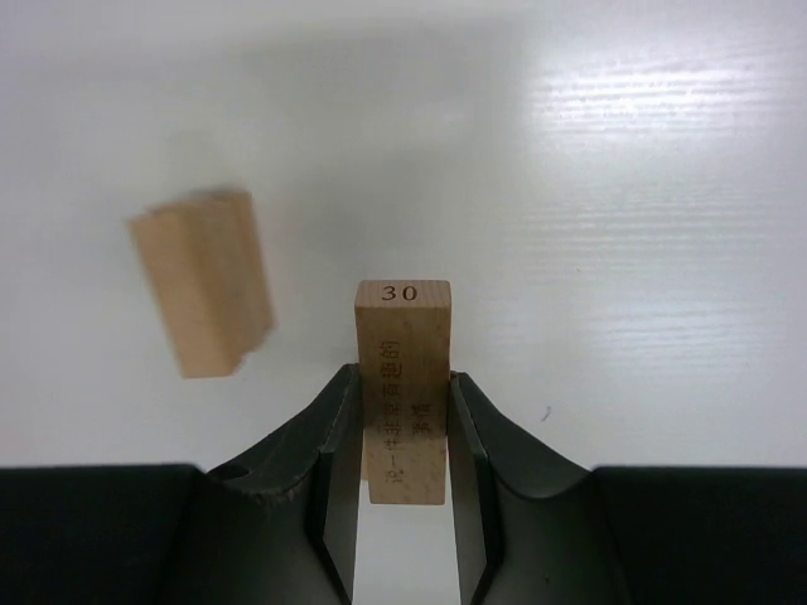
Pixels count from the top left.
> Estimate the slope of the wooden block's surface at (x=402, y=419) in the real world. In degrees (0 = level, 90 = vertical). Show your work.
Normal (right, down, forward): [-0.04, 0.49, -0.87]
Up: [-0.16, 0.38, -0.91]
Result: 10°.
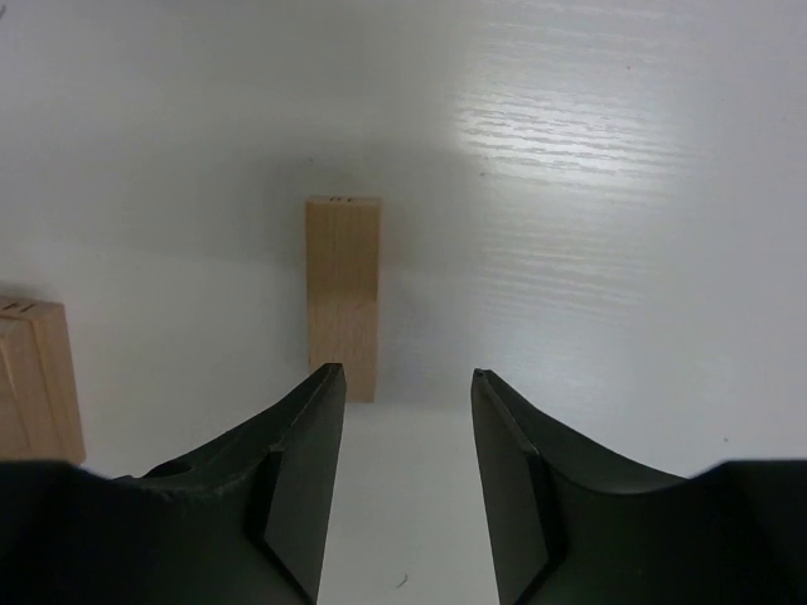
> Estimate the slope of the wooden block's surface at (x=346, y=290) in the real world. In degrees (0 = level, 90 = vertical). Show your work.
Normal (right, down, forward): [-0.01, 0.38, -0.92]
Up: [-0.02, 0.37, -0.93]
Result: 1°.
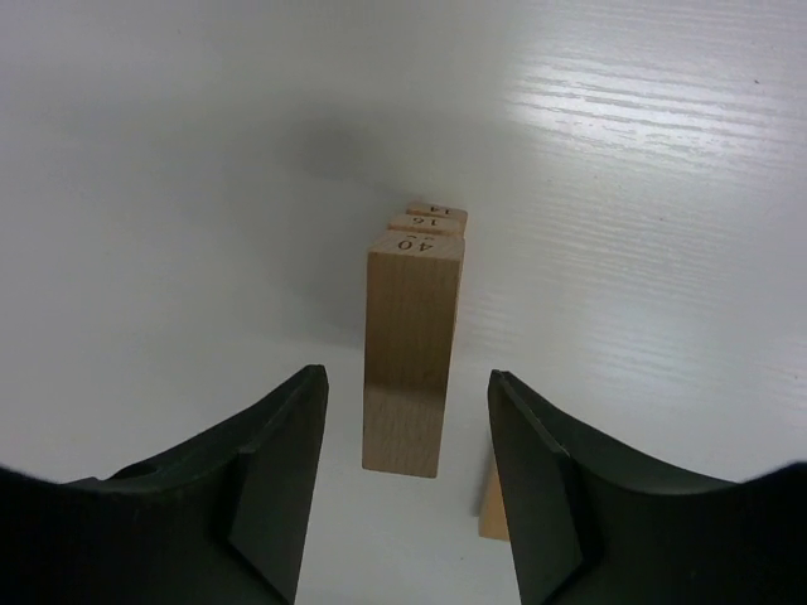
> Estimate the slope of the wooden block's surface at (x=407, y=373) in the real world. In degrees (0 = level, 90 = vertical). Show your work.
Normal (right, down, forward): [-0.14, 0.37, -0.92]
Up: [-0.13, 0.41, -0.90]
Result: 3°.
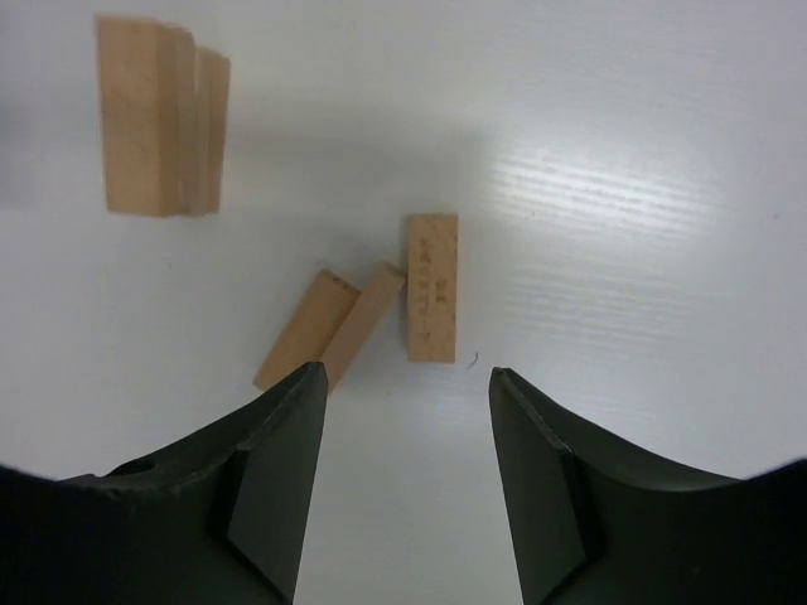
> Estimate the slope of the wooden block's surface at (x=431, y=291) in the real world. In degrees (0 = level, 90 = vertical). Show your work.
Normal (right, down, forward): [-0.09, 0.23, -0.97]
Up: [-0.11, 0.24, -0.96]
Result: 1°.
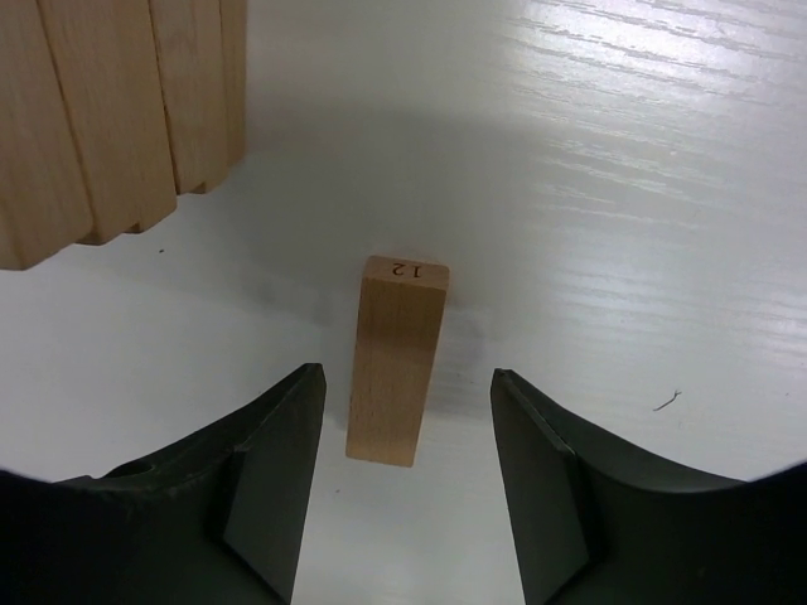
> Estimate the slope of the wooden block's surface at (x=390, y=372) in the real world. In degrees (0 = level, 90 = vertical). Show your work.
Normal (right, down, forward): [-0.17, 0.51, -0.84]
Up: [-0.09, 0.50, -0.86]
Result: 5°.
